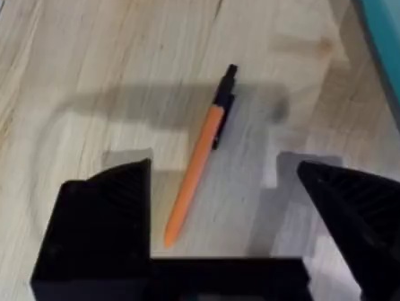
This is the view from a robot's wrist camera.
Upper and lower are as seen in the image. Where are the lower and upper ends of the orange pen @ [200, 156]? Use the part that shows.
[165, 246] and [236, 66]
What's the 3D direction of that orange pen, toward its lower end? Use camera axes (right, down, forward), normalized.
(-0.36, 0.93, 0.03)
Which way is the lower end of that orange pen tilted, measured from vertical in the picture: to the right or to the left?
Left.
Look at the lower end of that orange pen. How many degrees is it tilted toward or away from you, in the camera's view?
Away by 3 degrees.
